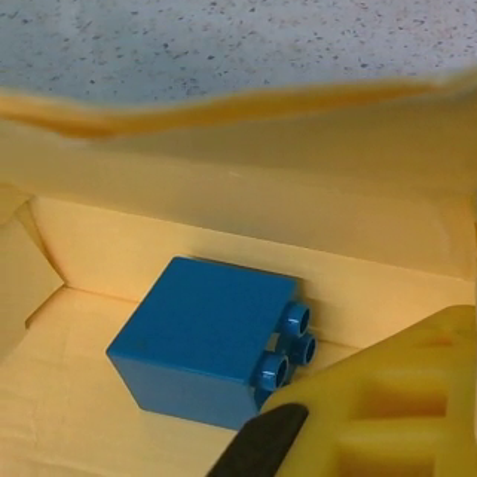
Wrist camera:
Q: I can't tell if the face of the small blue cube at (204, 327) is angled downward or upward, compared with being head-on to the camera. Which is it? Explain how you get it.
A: Normal (right, down, forward): x=-0.19, y=-0.60, z=-0.77
Result: upward
